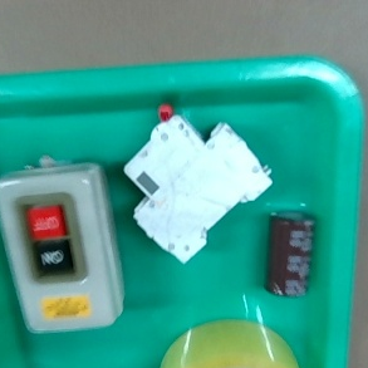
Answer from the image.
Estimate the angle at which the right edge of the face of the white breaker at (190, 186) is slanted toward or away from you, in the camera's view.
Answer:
0 degrees
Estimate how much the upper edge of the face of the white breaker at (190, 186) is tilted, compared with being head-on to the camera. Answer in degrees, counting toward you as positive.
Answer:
3
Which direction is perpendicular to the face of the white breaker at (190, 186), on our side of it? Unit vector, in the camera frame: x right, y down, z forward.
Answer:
[-0.02, 0.05, -1.00]
